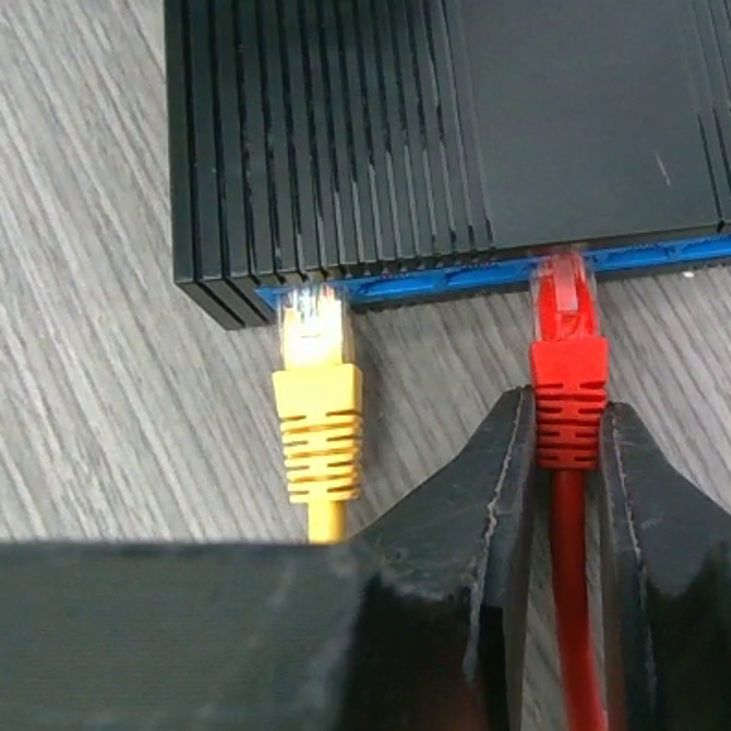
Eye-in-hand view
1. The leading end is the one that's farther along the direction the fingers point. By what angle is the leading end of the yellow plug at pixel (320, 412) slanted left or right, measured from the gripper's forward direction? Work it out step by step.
Ends: upper (317, 285); lower (323, 542)
Axis, lower to upper (right, down, forward): [-0.03, -1.00, 0.06]
Fingers: [0.17, -0.80, 0.57]
Result: left by 4 deg
